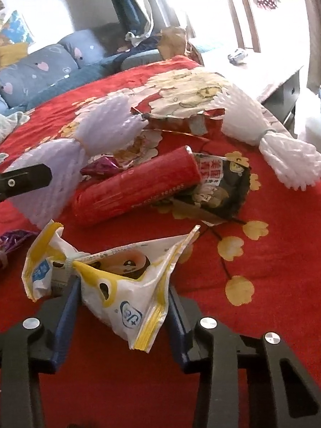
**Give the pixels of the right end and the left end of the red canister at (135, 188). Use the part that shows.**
(196, 162) and (74, 215)

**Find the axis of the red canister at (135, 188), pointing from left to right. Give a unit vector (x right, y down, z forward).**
(0.92, -0.36, -0.12)

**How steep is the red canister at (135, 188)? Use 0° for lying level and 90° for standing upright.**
8°

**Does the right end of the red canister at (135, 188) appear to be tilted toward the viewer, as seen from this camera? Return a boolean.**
true

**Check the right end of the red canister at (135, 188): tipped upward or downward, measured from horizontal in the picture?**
up

